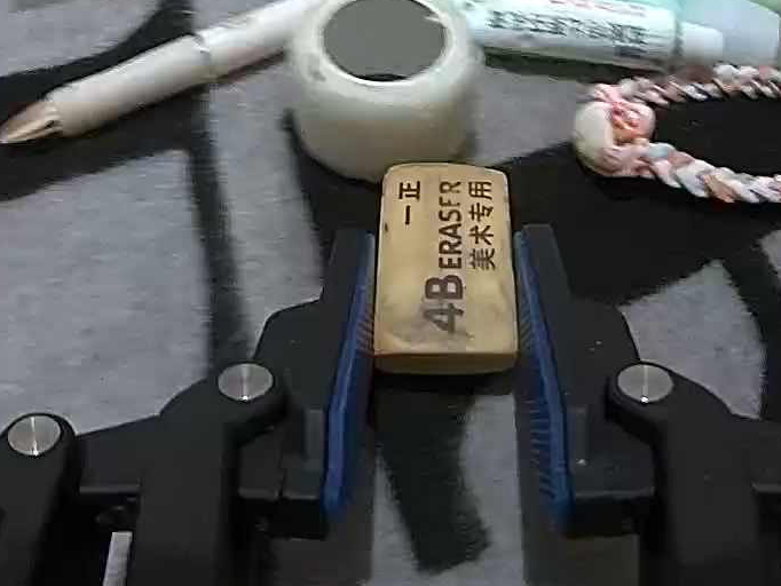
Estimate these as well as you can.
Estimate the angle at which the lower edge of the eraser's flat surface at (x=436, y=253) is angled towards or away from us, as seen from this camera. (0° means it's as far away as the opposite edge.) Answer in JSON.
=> {"direction": "towards", "degrees": 31}
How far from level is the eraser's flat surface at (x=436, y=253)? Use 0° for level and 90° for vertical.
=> 6°
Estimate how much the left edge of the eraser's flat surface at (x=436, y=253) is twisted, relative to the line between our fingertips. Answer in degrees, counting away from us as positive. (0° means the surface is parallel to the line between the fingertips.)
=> 1
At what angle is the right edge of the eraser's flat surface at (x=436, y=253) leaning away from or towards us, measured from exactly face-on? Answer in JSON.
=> {"direction": "towards", "degrees": 1}
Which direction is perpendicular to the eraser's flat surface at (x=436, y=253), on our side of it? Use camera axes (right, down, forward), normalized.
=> (-0.07, -0.47, -0.88)
